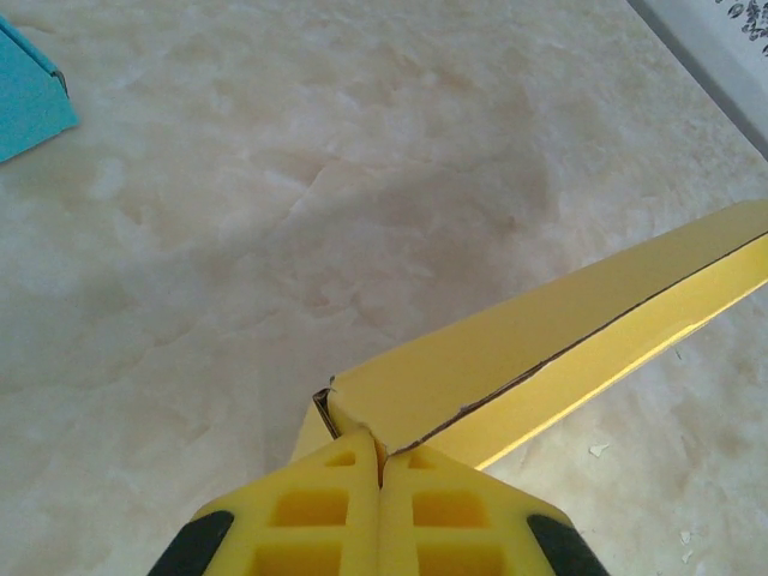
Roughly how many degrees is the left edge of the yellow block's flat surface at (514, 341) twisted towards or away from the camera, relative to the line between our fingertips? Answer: Away by 4 degrees.
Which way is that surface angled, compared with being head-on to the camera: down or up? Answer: Up.
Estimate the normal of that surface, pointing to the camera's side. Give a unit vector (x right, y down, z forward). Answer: x=-0.07, y=-0.91, z=-0.42
